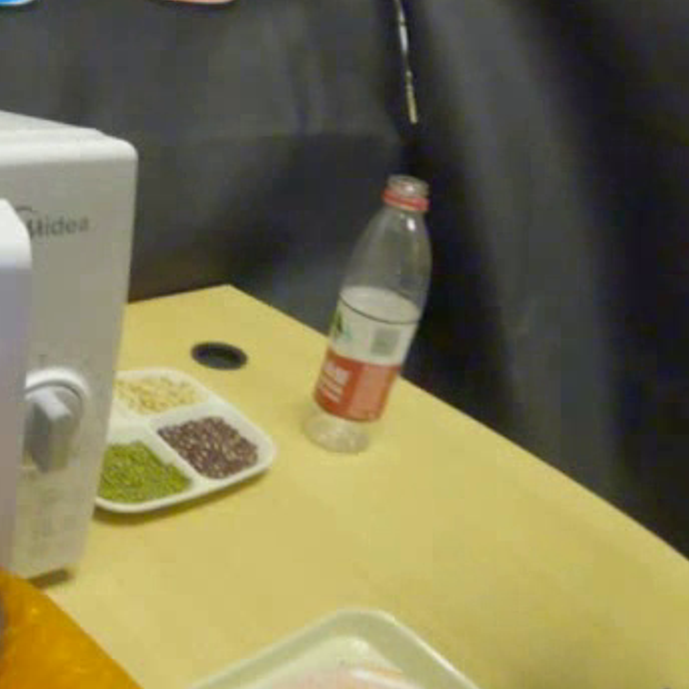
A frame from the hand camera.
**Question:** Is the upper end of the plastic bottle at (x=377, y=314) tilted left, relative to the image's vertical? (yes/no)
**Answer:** no

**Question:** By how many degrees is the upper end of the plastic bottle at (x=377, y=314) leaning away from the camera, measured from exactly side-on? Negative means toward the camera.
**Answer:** -14

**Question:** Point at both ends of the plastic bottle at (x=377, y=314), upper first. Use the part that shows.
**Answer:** (x=405, y=175) and (x=331, y=449)

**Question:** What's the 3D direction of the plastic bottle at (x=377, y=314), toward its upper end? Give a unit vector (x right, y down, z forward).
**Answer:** [0.25, -0.92, -0.29]

